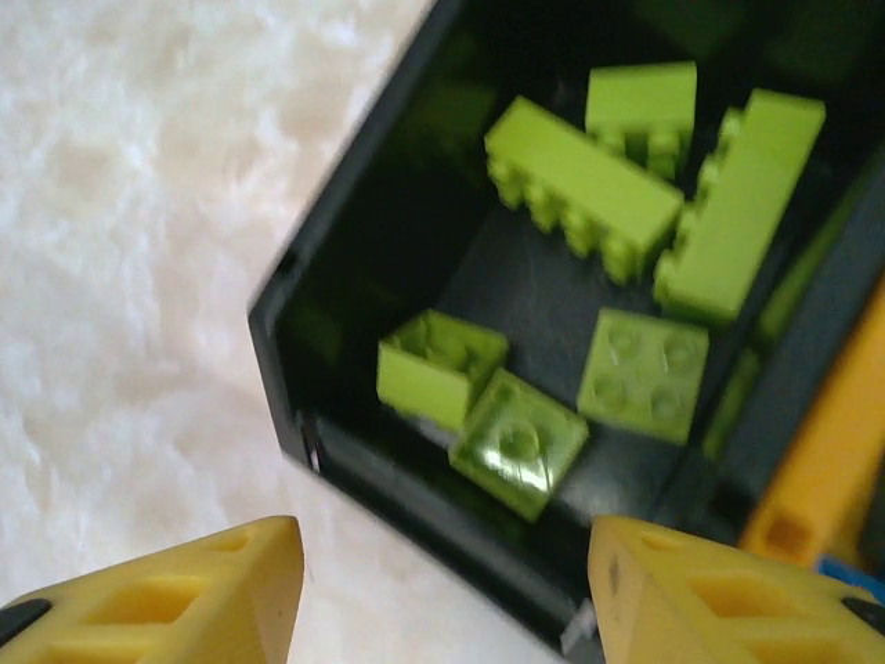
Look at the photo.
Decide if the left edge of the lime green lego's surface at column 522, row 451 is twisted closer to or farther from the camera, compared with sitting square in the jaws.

Farther from the camera

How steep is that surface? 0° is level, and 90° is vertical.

4°

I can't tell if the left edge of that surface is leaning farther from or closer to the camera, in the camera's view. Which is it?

Farther from the camera

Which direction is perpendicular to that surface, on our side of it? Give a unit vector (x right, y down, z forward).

[-0.35, -0.29, -0.89]

